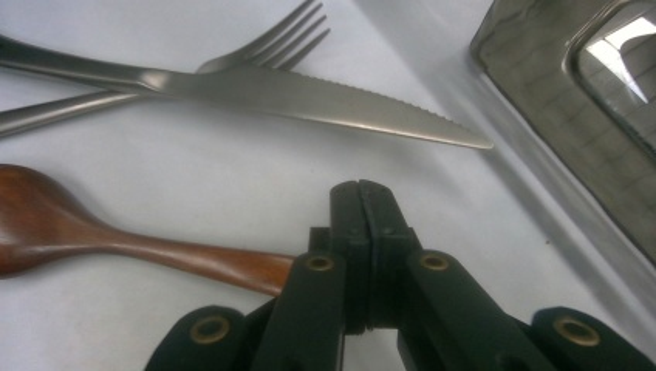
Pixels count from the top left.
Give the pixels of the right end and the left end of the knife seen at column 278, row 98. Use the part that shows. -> column 496, row 131 and column 0, row 55
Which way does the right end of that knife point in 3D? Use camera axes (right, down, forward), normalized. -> [0.97, 0.19, -0.17]
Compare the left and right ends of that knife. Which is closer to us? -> right
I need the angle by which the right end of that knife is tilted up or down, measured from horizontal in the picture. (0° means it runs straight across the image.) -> 9 degrees down
